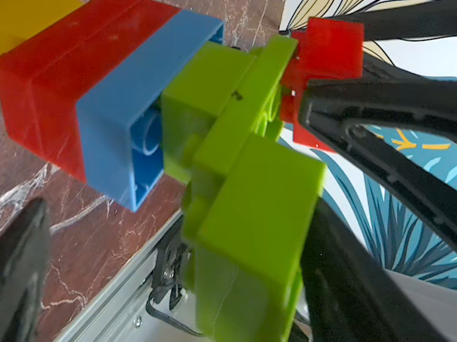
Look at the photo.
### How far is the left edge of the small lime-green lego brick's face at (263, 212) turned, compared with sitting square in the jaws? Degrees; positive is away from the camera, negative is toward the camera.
1

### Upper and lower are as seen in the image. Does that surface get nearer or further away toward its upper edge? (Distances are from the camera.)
Further away.

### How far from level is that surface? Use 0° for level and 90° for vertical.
90 degrees.

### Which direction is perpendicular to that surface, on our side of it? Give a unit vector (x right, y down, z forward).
[0.06, -0.62, -0.78]

